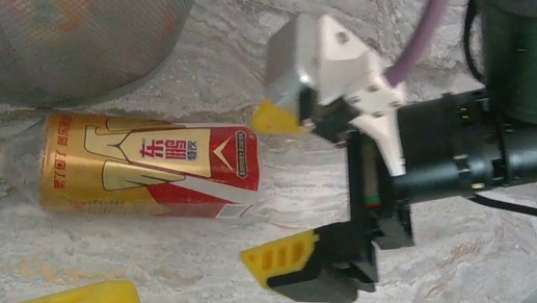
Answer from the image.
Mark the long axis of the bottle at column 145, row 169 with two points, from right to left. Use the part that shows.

column 259, row 173 and column 1, row 163

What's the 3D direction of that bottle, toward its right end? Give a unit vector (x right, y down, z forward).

x=0.95, y=0.06, z=0.31

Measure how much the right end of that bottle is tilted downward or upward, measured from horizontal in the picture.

down by 2°

